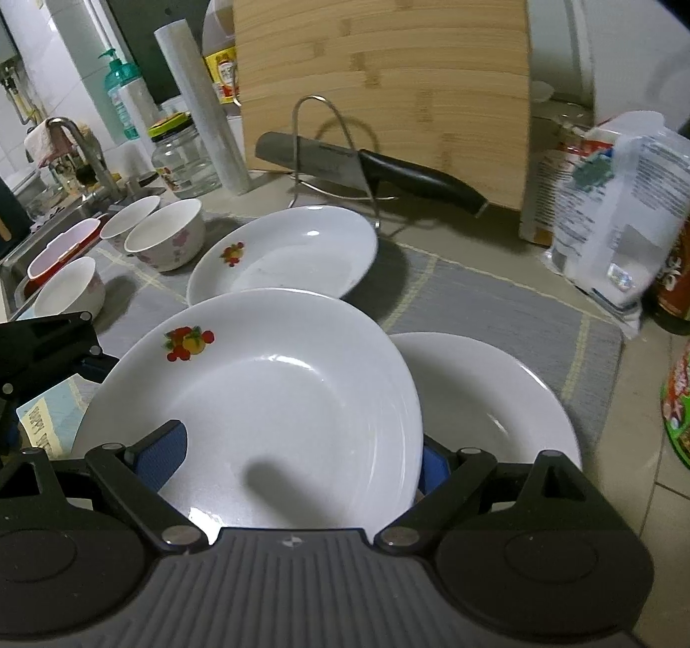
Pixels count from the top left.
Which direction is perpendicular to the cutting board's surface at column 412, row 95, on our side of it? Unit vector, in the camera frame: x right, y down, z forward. [-0.62, 0.39, -0.68]
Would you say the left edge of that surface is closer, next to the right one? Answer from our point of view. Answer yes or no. No
